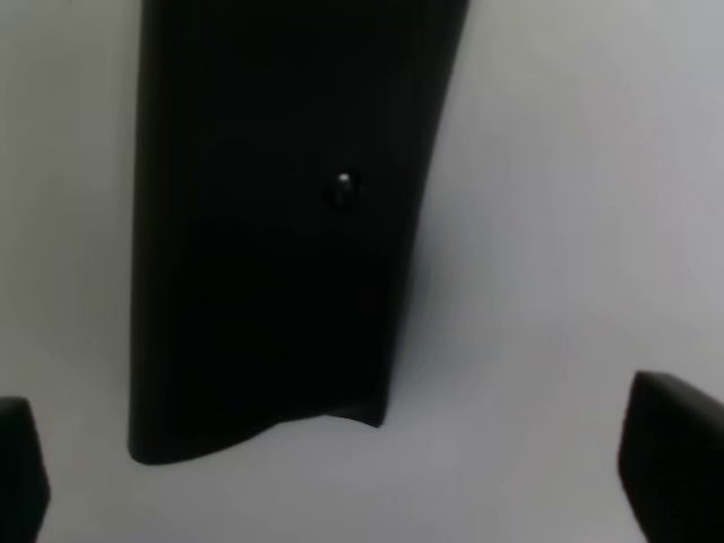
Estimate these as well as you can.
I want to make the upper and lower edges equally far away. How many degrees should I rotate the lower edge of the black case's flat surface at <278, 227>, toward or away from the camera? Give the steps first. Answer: Normal (right, down, forward): (0.09, 0.47, -0.88)
Result: Turn it 24° toward the camera
